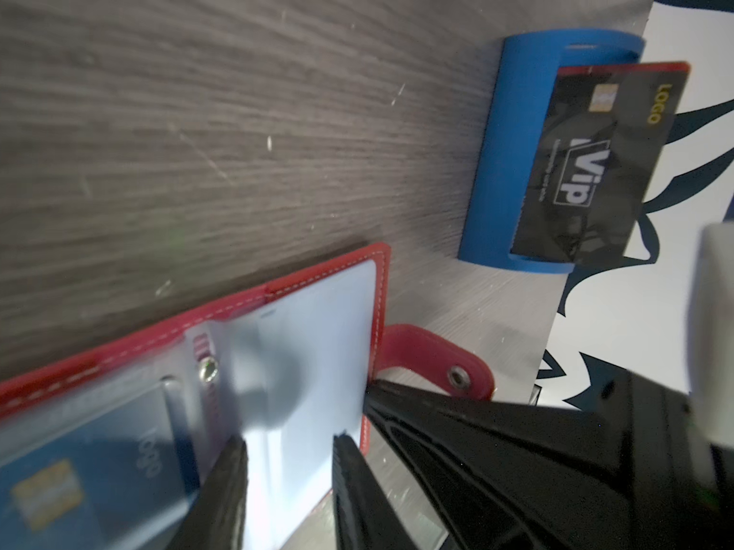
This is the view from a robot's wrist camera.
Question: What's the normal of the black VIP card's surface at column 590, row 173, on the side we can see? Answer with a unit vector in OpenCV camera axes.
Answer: x=-0.05, y=0.24, z=-0.97

